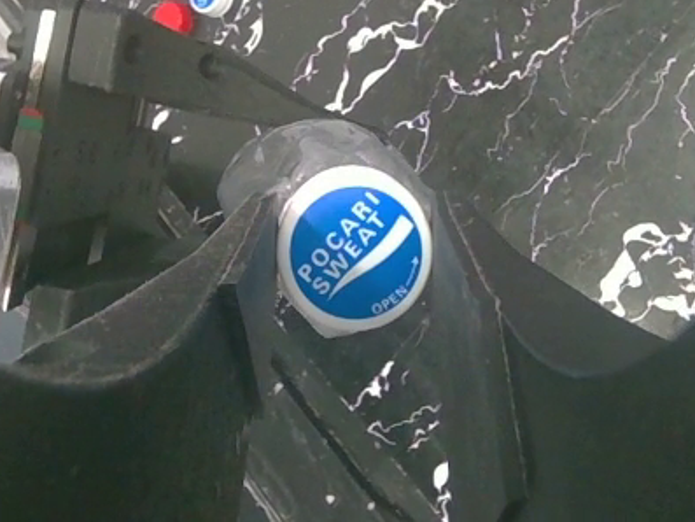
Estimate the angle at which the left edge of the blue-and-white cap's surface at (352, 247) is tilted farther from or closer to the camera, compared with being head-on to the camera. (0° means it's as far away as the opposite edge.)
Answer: closer to the camera by 2°
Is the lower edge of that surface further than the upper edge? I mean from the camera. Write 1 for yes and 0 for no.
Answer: 1
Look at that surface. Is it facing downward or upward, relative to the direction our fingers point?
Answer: upward
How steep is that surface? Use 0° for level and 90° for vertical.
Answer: 34°
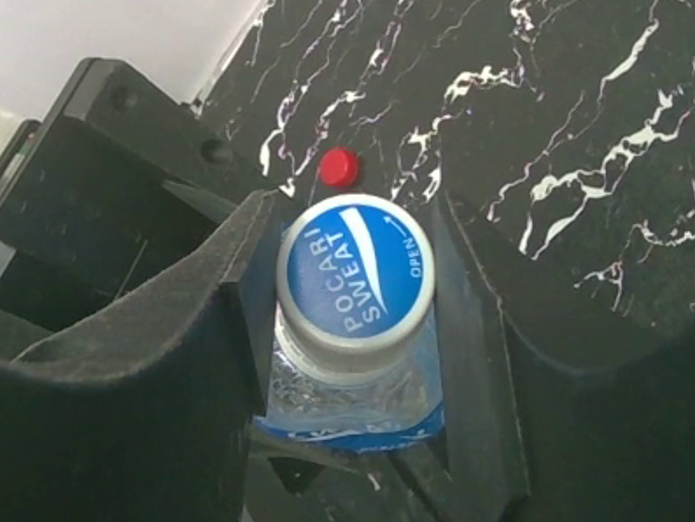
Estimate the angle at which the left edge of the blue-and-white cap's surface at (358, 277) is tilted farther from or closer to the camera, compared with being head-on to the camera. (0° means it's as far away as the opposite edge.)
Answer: farther from the camera by 2°
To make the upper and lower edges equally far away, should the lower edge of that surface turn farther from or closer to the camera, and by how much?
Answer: turn it farther from the camera by 4°
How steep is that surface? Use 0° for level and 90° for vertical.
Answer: 37°
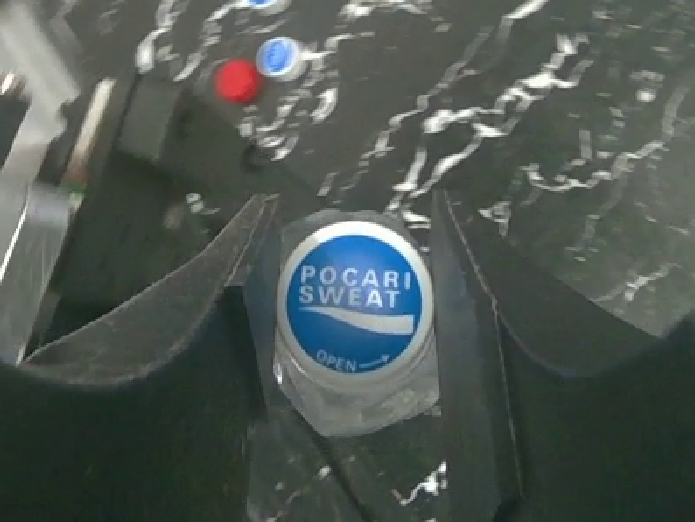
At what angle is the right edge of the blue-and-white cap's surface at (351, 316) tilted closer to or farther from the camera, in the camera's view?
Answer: closer to the camera by 7°
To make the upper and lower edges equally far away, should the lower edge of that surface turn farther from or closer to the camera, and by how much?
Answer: turn it closer to the camera by 4°
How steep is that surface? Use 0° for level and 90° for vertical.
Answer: 22°
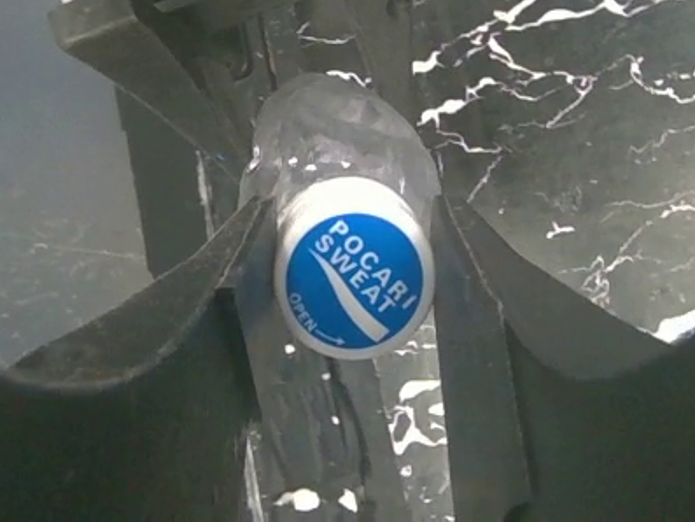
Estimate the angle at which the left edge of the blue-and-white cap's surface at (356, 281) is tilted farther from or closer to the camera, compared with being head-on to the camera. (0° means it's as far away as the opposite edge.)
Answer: closer to the camera by 4°
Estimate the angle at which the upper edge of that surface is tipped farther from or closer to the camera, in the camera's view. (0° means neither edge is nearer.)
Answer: closer to the camera by 24°
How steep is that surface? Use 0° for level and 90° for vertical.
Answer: 33°
